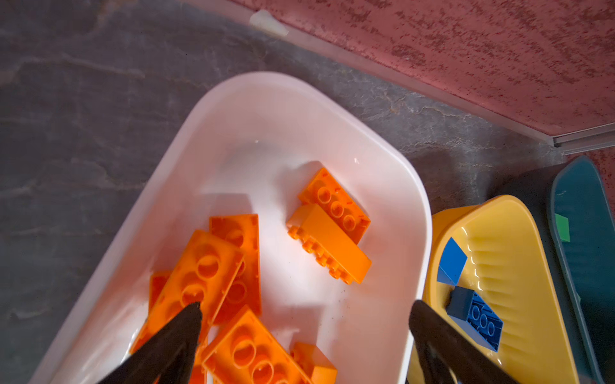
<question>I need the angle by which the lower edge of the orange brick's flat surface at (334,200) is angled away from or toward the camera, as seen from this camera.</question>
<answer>away by 3 degrees</answer>
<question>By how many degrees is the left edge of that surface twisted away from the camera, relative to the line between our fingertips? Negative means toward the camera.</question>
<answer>-19</answer>
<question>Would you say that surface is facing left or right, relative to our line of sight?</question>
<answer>right</answer>
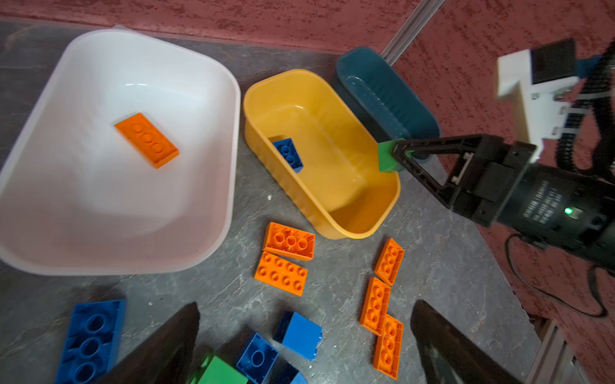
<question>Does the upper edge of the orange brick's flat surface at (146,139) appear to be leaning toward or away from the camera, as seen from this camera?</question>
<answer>away</answer>
